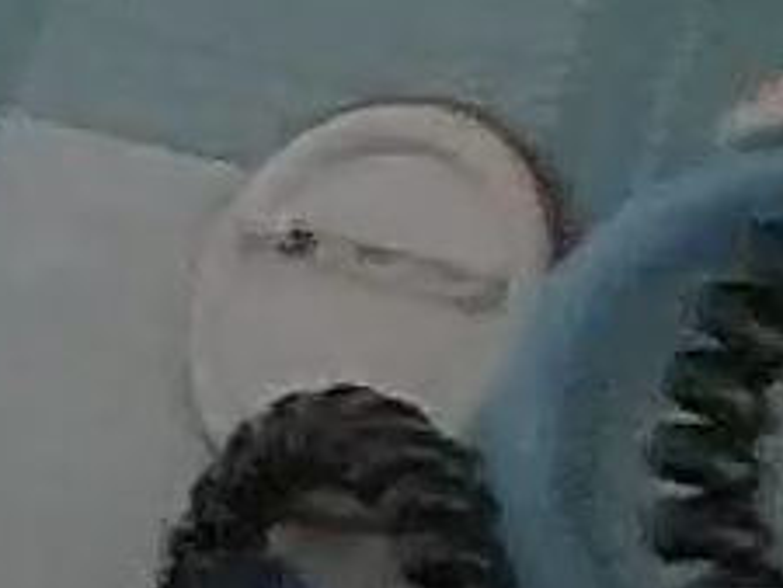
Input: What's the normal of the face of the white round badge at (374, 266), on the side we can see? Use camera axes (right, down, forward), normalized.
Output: [-0.55, -0.30, -0.78]
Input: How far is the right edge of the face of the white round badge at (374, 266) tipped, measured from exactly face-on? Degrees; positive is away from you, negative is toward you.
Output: -35
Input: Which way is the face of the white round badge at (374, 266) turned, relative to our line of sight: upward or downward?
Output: Up
